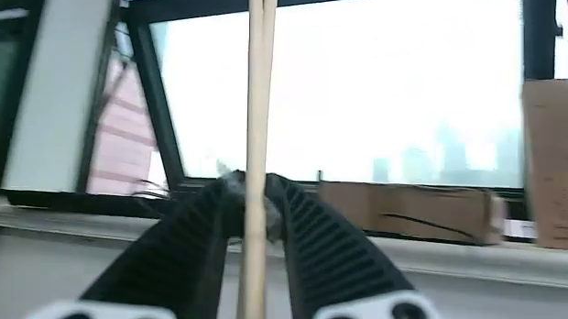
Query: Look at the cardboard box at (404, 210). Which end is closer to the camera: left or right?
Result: Right
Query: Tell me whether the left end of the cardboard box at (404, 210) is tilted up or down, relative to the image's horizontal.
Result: Up
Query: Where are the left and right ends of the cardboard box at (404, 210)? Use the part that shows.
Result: (317, 195) and (505, 227)
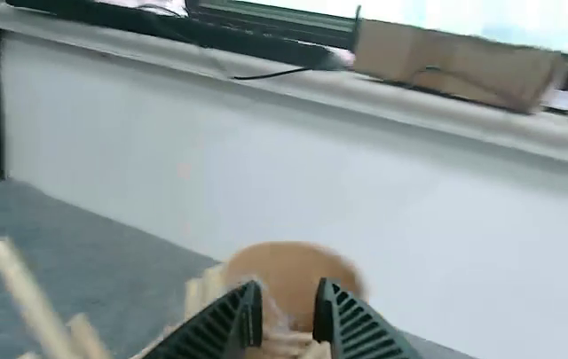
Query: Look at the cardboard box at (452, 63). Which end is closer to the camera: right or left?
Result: Right
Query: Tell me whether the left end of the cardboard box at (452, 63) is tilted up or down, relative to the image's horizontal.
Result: Up
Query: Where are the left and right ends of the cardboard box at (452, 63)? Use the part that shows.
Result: (357, 39) and (558, 91)
